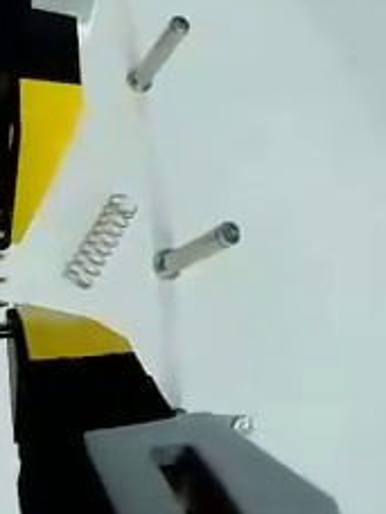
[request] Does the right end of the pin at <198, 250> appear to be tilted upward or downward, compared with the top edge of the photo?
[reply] up
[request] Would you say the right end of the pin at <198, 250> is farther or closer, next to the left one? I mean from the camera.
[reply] closer
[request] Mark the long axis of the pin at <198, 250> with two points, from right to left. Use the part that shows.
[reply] <239, 228> and <156, 270>
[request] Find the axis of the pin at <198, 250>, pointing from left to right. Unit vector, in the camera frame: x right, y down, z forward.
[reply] [0.55, -0.24, -0.80]
